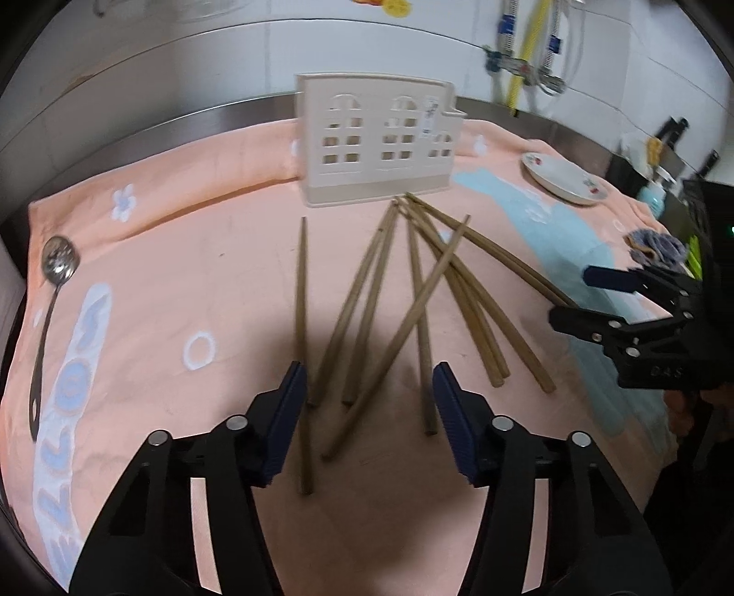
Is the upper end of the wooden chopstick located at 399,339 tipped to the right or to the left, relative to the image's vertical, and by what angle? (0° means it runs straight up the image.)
30° right
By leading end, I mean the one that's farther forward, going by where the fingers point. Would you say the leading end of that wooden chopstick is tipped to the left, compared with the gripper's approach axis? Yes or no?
no
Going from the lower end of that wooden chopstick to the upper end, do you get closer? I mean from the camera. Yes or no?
no
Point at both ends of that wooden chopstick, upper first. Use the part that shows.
467,215 and 324,459
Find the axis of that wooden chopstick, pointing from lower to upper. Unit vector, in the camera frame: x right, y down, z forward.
[0.49, -0.64, 0.60]
